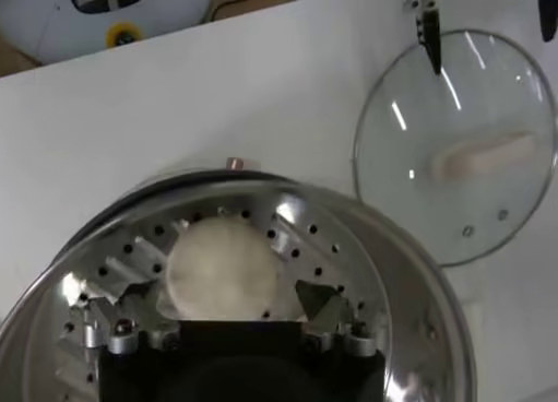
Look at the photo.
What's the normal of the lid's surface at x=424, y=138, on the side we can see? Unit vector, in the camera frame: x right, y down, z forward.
(0.35, 0.14, -0.93)
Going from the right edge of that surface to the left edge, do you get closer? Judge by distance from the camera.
Yes
